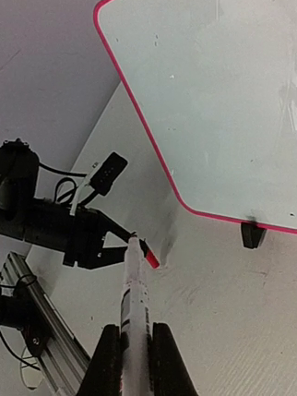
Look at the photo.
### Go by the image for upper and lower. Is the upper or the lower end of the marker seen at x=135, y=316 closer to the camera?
lower

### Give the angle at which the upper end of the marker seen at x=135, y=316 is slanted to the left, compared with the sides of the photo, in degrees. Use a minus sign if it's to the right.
-1

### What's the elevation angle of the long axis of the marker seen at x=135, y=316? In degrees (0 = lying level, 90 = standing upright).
23°

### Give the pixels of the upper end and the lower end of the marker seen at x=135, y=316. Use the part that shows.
x=136, y=236 and x=134, y=395

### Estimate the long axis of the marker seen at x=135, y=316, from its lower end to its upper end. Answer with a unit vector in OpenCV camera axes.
x=-0.03, y=-0.45, z=0.89

